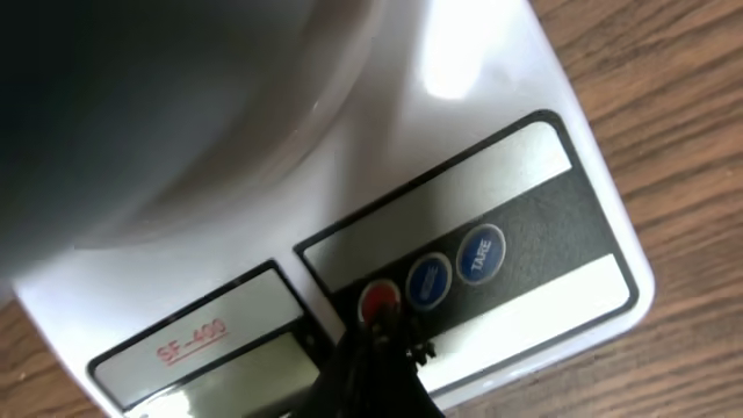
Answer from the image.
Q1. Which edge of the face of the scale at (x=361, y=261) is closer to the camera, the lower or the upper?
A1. Upper

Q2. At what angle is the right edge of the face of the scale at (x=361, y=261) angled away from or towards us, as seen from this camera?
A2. 6° towards

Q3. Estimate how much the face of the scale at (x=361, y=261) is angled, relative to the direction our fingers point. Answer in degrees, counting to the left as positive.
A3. 4

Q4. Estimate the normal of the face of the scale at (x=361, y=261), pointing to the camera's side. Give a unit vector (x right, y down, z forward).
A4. (-0.07, 0.25, -0.96)

